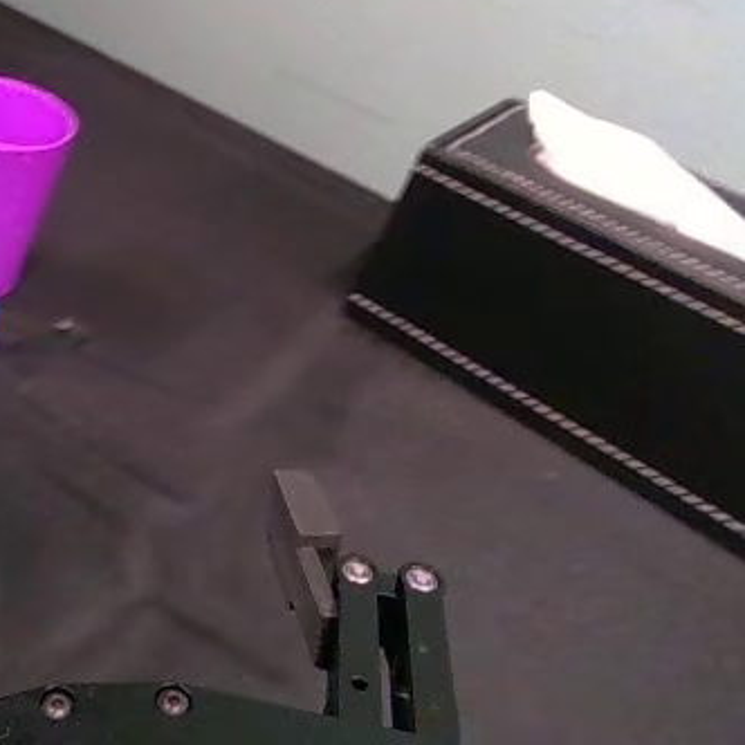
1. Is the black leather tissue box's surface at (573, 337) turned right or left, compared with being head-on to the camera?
Left.
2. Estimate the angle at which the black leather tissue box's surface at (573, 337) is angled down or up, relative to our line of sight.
23 degrees down.
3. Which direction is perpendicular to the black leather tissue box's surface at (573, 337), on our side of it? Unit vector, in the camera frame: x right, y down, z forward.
(-0.41, 0.40, -0.82)
